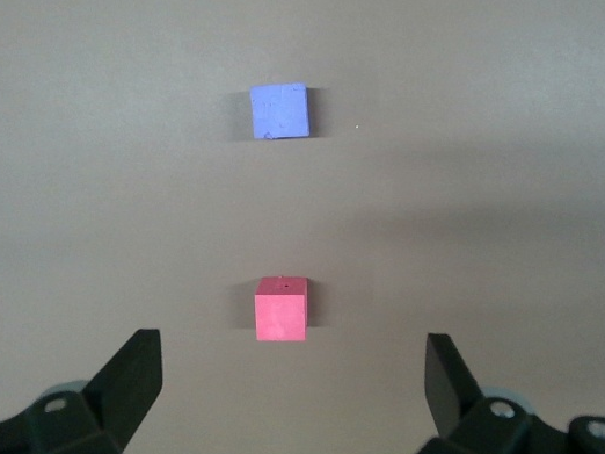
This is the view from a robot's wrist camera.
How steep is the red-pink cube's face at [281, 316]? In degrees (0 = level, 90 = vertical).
1 deg
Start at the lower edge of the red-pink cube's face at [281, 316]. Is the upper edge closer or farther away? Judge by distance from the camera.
Closer
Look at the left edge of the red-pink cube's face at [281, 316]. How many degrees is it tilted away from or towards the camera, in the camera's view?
4 deg away
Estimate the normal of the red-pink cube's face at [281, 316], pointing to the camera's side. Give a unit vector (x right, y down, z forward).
[-0.03, 0.22, -0.97]
